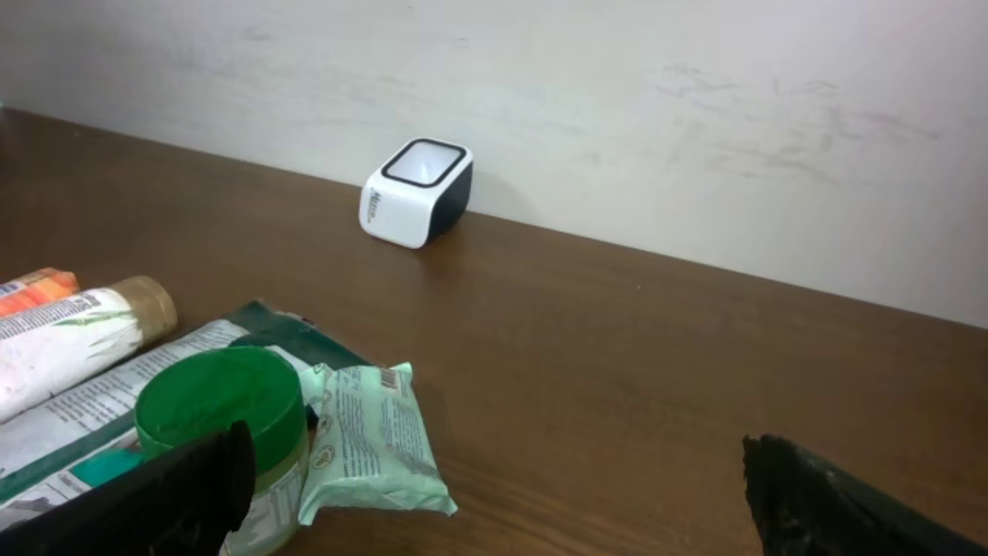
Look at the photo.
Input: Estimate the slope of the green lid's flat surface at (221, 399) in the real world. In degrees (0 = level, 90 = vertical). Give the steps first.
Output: Normal (right, down, forward): (0.18, -0.84, -0.51)
Up: (0.11, -0.86, -0.49)
Result: 4°
